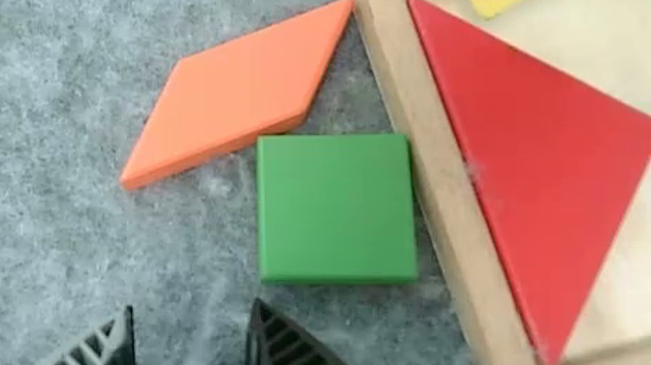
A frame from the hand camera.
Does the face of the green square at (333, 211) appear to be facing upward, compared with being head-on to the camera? Yes
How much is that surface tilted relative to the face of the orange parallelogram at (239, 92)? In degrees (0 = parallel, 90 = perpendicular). 4 degrees
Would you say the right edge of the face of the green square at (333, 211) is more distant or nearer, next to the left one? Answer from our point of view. More distant
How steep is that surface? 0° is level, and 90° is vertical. 2 degrees
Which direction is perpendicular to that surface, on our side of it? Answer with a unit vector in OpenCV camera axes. (0.19, -0.33, -0.92)
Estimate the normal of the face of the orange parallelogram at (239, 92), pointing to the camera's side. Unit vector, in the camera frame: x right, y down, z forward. (0.13, -0.38, -0.92)
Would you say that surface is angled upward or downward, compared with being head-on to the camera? Up
